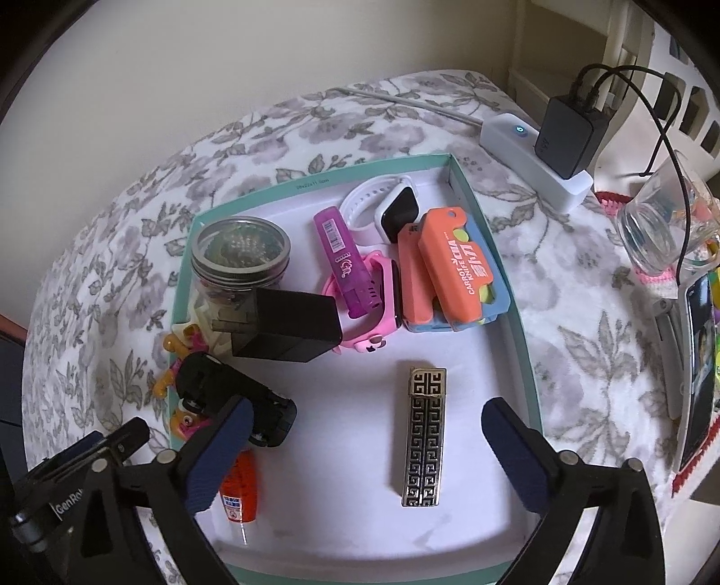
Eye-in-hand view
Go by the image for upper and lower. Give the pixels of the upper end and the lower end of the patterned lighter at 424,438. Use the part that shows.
427,368 and 418,507

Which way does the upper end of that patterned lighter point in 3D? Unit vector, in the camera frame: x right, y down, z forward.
(0.08, -0.92, 0.39)

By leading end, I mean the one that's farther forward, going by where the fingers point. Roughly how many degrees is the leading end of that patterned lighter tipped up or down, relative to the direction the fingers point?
57 degrees up

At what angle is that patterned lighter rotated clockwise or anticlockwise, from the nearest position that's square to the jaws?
5 degrees clockwise

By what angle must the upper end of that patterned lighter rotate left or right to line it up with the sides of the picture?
Turn it 4 degrees left

